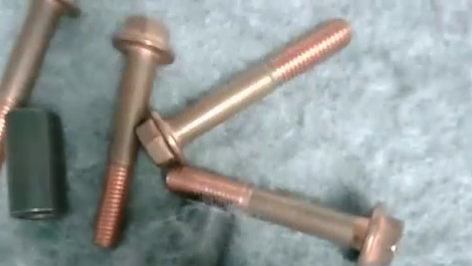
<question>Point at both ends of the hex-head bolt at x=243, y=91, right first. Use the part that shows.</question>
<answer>x=349, y=25 and x=146, y=151</answer>
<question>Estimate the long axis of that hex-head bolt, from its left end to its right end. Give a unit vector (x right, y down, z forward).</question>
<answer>x=0.85, y=-0.51, z=0.15</answer>
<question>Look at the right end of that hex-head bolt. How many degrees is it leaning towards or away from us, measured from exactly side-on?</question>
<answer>13° away from us</answer>
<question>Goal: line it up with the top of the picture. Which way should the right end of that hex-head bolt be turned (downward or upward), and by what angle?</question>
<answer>turn it 32° downward</answer>
